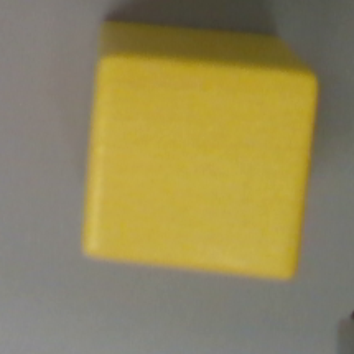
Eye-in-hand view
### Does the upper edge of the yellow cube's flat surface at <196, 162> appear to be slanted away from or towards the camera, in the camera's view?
Towards

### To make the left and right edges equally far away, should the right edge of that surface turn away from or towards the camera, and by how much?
Turn it 6 deg towards the camera

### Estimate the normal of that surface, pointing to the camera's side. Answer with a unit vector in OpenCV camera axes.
x=0.08, y=0.31, z=-0.95

